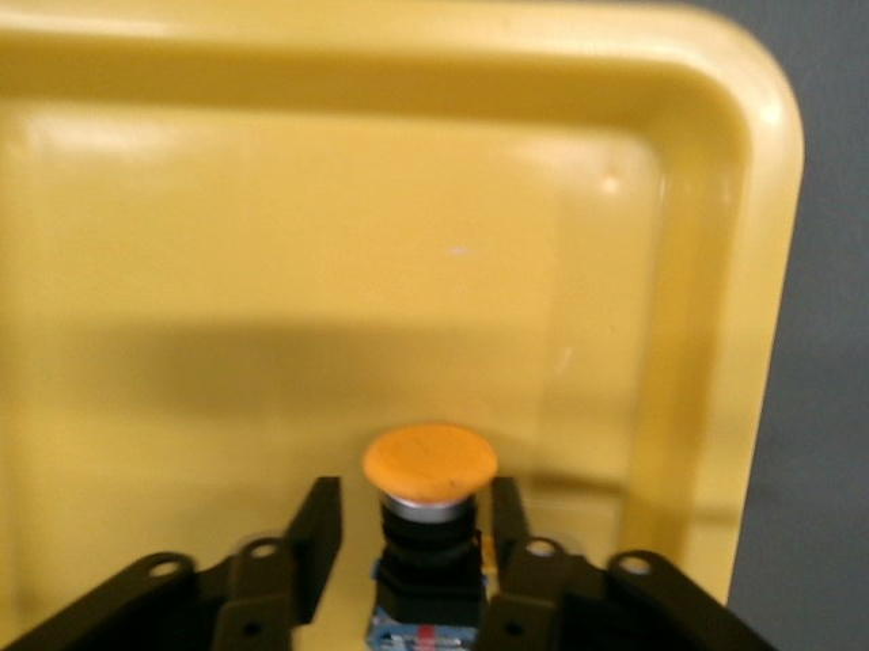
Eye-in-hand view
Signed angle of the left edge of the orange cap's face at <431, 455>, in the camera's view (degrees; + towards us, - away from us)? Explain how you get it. Normal (right, down, forward): [0.00, -0.89, -0.45]
Result: -1
